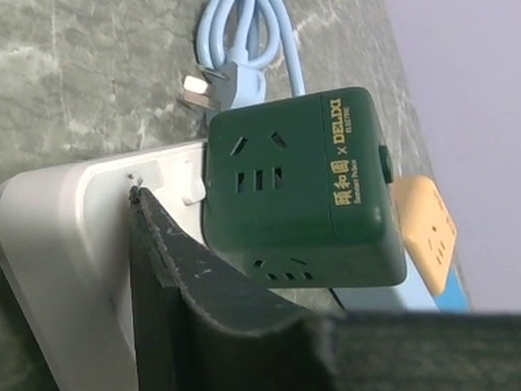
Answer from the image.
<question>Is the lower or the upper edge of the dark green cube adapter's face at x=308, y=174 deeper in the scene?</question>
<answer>Upper.</answer>
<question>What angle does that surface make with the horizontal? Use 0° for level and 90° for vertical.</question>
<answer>70°.</answer>
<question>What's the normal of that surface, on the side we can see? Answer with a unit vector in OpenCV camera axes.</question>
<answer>[-0.16, -0.34, -0.93]</answer>
